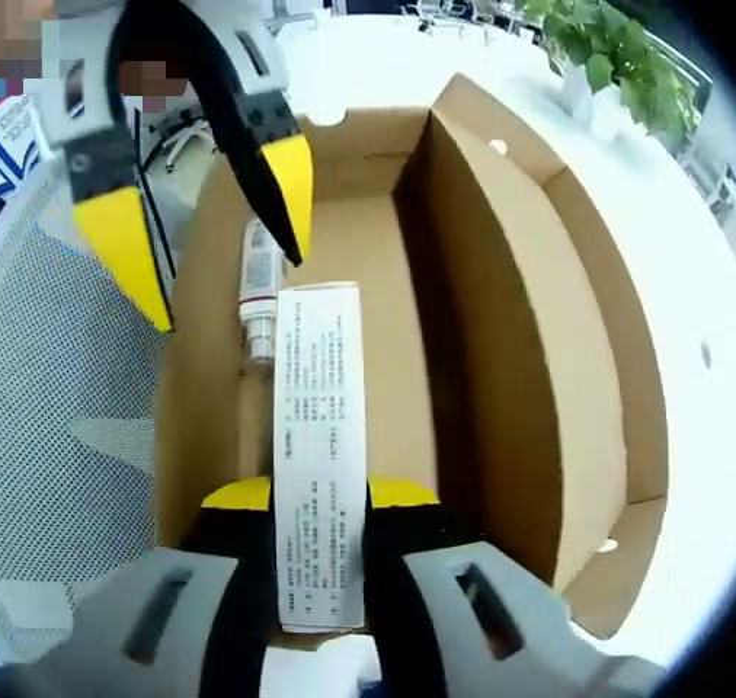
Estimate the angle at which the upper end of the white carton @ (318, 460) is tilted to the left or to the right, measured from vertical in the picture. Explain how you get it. Ends: upper (318, 284); lower (318, 632)
Result: 0°
